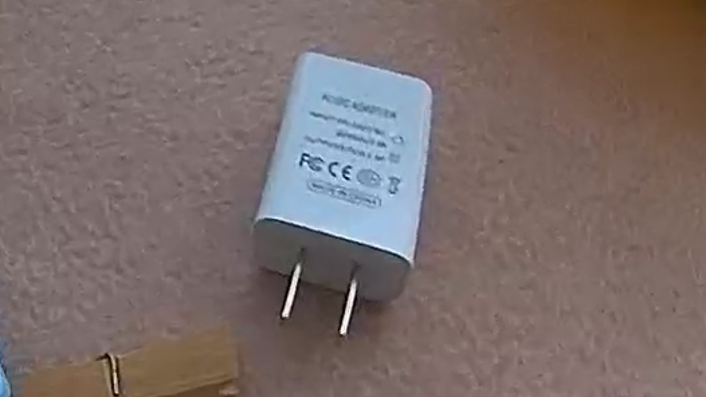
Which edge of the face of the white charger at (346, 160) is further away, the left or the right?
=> The right edge
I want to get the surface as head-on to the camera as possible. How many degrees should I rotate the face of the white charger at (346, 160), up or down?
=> Turn it down by 34 deg
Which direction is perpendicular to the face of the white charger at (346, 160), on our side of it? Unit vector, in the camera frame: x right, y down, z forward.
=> x=0.14, y=-0.52, z=-0.84
